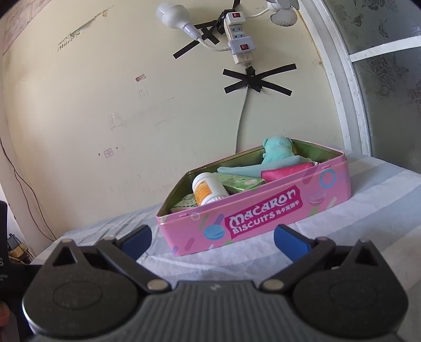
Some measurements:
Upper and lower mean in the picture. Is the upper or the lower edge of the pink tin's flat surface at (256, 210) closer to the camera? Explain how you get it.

Normal (right, down, forward): x=-0.05, y=0.24, z=-0.97
Result: The upper edge.

